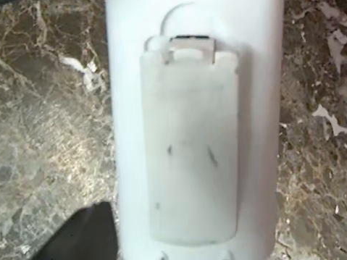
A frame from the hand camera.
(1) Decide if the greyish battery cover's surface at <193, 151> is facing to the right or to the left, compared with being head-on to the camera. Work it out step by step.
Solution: Normal (right, down, forward): [-0.17, 0.56, -0.81]
Result: left
